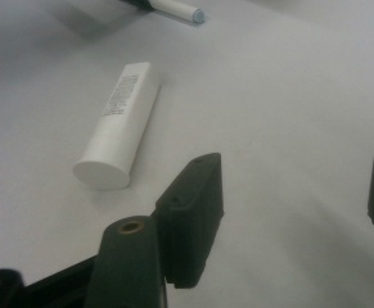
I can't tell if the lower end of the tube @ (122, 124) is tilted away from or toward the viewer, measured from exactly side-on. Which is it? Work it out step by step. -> Ends: lower (97, 189); upper (147, 61)
Axis, upper to lower (right, down, forward): (-0.14, 0.80, -0.59)
Result: Toward the viewer.
